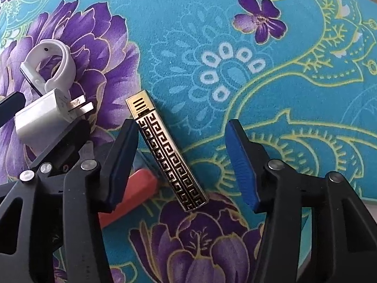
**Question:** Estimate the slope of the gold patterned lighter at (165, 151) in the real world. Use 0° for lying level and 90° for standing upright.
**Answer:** 1°

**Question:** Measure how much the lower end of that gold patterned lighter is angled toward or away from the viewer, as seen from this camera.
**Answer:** 9° toward

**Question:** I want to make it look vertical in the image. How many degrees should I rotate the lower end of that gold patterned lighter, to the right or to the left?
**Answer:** turn it 30° left

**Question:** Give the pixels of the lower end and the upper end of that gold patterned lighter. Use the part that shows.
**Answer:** (199, 207) and (134, 94)

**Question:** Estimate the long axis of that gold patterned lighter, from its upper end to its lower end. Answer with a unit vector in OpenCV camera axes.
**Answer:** [0.51, 0.85, -0.14]

